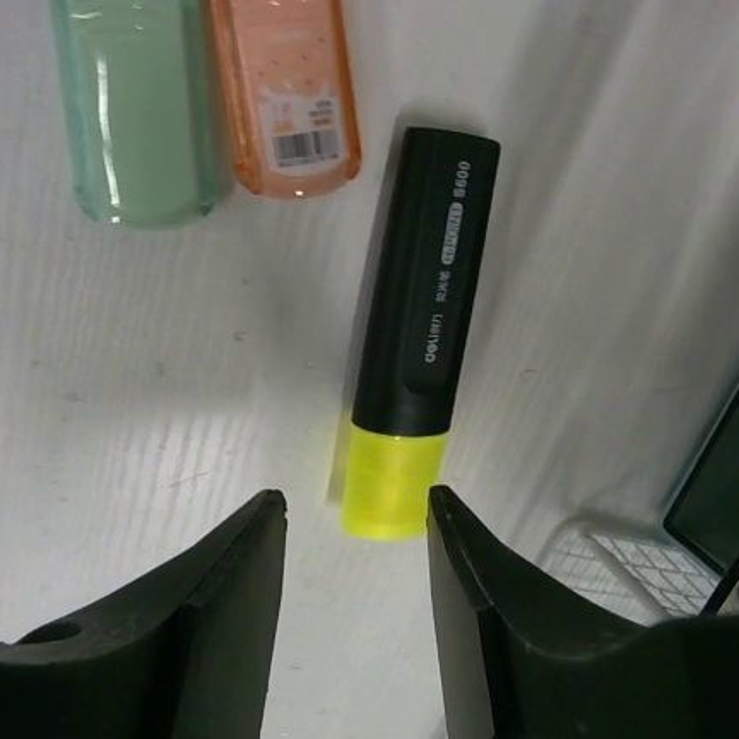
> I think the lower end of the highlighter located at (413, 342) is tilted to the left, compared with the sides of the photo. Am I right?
yes
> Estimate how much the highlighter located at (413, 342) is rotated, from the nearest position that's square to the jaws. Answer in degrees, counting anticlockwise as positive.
-13
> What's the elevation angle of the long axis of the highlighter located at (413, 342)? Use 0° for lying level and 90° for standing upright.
3°
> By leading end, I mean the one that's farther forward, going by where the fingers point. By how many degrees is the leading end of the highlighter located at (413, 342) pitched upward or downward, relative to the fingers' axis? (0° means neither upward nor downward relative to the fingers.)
up by 59°
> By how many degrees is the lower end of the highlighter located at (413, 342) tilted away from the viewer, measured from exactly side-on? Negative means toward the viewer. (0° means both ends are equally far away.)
14
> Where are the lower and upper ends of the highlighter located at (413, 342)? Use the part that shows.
(373, 540) and (455, 130)
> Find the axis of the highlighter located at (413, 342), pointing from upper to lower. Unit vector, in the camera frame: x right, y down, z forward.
[-0.17, 0.95, 0.27]
